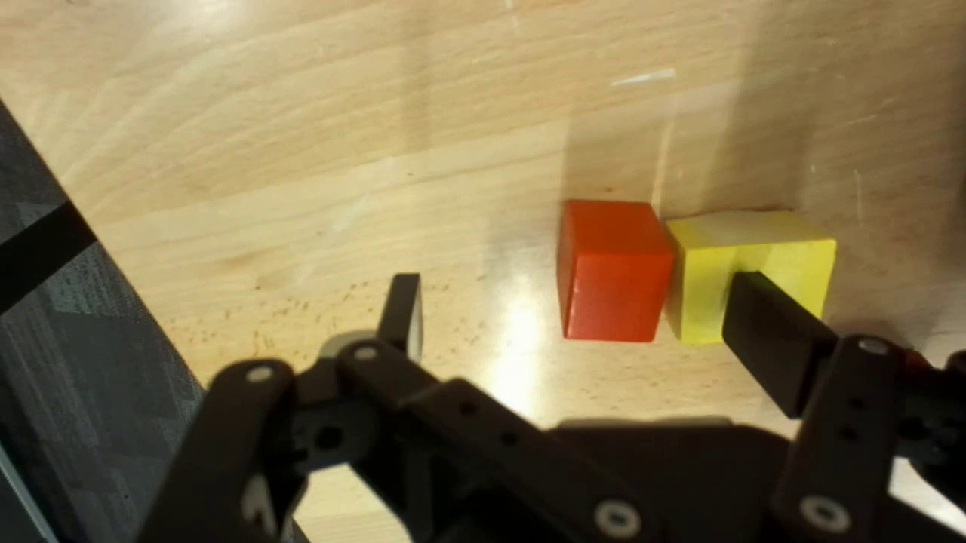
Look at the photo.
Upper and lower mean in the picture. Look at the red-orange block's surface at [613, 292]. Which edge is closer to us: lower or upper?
The upper edge
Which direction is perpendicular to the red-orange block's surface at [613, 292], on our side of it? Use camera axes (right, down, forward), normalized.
x=-0.02, y=0.52, z=-0.86
